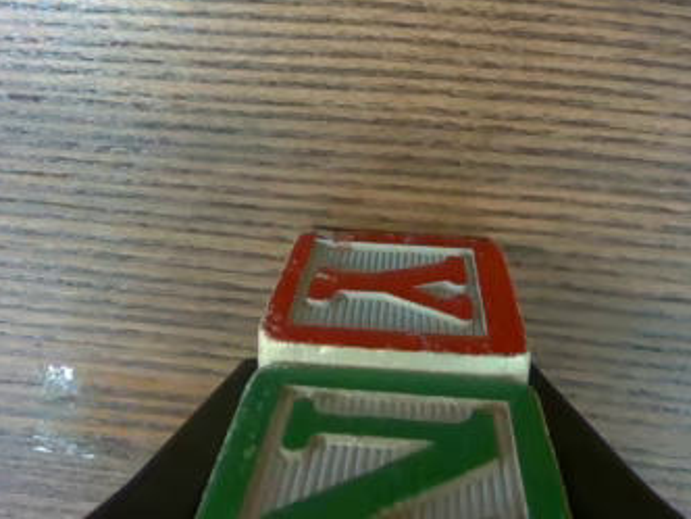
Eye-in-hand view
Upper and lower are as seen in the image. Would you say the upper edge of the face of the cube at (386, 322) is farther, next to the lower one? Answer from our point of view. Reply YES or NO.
YES
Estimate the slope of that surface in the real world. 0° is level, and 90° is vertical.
90°
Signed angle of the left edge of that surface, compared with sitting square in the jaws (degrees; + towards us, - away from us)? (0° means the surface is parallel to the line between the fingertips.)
3
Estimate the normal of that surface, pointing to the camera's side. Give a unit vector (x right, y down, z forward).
(0.04, -0.90, -0.43)
